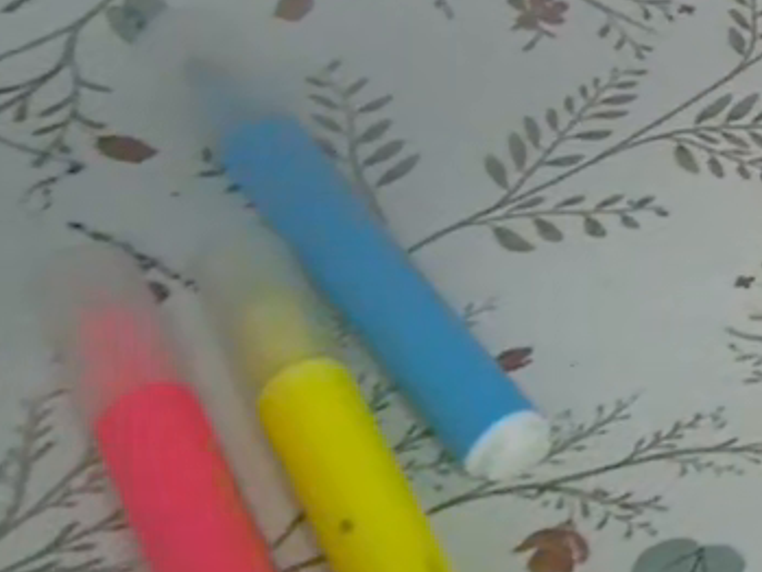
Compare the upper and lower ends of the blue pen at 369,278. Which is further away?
the upper end
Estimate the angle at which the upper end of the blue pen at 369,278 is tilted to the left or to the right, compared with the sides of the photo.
to the left by 39 deg
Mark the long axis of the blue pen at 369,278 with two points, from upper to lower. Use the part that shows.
195,66 and 528,471
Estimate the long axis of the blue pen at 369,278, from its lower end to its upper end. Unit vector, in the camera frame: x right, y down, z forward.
x=-0.45, y=-0.66, z=0.60
